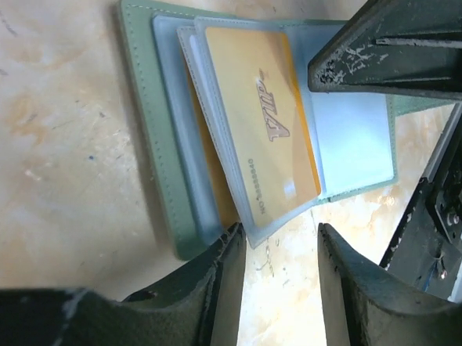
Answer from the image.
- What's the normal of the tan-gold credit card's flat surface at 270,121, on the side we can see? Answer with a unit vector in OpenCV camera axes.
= (0.63, -0.09, -0.77)
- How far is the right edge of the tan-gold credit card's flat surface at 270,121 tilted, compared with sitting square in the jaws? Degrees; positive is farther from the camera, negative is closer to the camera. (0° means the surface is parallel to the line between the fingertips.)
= 48
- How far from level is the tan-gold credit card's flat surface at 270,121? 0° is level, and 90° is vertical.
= 6°
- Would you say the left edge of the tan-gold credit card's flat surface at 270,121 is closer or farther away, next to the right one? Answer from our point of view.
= closer
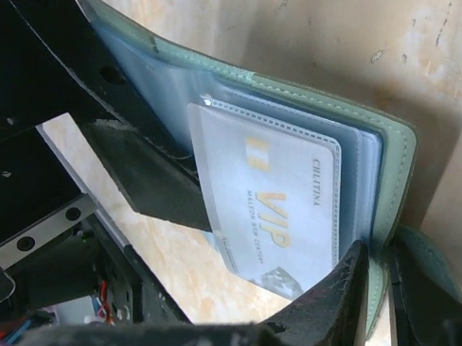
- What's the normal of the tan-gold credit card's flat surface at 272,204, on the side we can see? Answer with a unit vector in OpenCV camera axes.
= (-0.55, 0.48, -0.68)
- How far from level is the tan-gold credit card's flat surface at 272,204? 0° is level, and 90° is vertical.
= 31°
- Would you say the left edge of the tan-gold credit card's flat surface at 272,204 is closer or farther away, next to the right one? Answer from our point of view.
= farther away
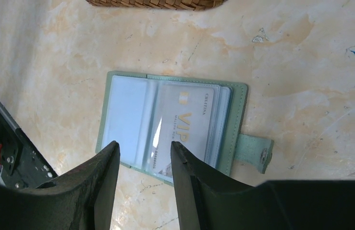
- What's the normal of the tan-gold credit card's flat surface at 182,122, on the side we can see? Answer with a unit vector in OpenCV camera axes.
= (-0.44, -0.04, -0.90)
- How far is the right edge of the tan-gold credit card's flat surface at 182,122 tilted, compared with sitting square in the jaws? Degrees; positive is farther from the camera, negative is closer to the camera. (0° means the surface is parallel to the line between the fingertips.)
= -34
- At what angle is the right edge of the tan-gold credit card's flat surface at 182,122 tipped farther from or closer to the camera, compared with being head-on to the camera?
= closer to the camera by 25°
